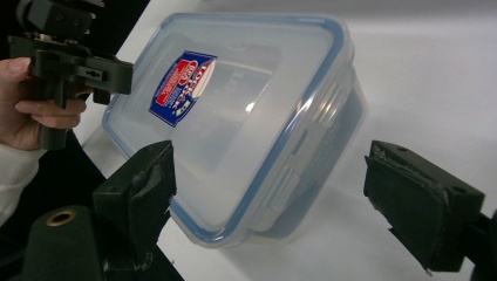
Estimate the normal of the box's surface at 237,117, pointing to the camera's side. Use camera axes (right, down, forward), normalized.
(-0.55, -0.36, -0.76)
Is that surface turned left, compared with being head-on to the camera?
Yes.
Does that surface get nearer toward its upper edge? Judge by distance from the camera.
No.
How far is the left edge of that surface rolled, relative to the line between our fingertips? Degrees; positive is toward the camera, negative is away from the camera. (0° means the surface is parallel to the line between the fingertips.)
-34
